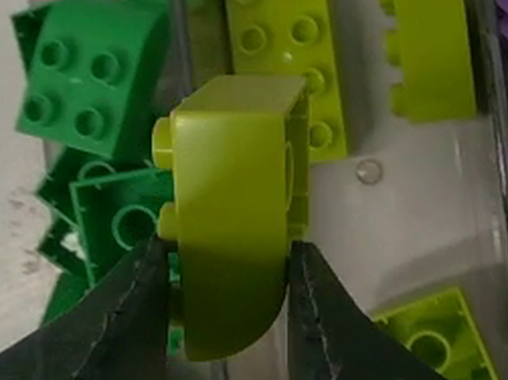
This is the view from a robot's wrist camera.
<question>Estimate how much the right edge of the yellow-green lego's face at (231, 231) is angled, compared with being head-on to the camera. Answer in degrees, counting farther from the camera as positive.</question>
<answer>-6</answer>
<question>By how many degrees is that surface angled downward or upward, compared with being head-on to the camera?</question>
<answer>down by 22°</answer>
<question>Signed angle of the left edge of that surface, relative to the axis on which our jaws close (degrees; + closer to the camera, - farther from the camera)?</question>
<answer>-3</answer>
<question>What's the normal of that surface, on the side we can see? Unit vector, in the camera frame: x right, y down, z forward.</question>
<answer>x=-0.07, y=0.33, z=-0.94</answer>
